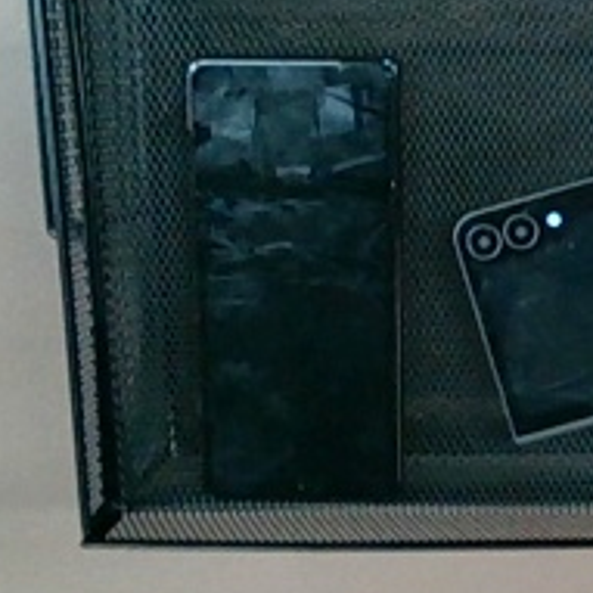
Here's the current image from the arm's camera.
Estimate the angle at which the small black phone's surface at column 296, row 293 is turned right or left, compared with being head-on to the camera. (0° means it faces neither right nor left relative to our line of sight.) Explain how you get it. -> Normal (right, down, forward): (-0.24, 0.17, -0.95)
Result: left by 14°
